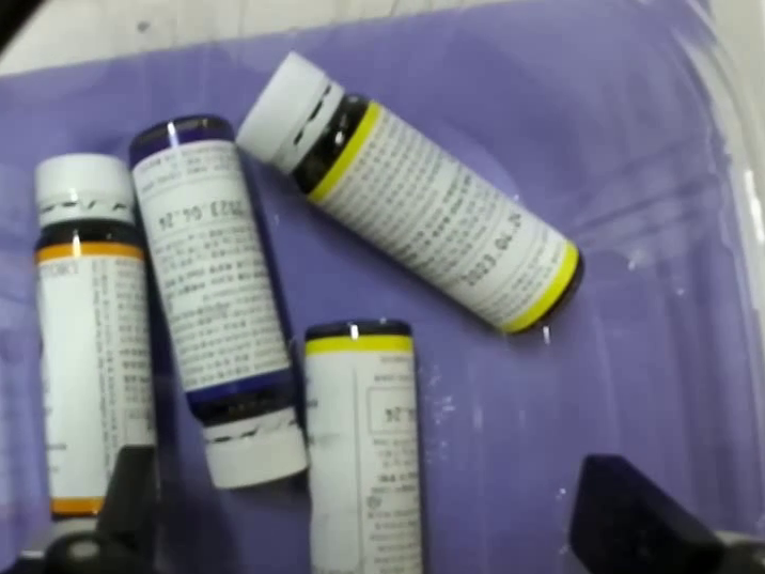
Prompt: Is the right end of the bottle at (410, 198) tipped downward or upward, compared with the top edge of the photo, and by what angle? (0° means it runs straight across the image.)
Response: 37 degrees downward.

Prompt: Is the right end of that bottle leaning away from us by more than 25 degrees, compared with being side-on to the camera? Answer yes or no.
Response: No.

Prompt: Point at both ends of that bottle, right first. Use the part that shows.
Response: (559, 310) and (265, 87)

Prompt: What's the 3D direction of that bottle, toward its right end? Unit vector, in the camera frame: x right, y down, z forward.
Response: (0.77, 0.57, 0.27)

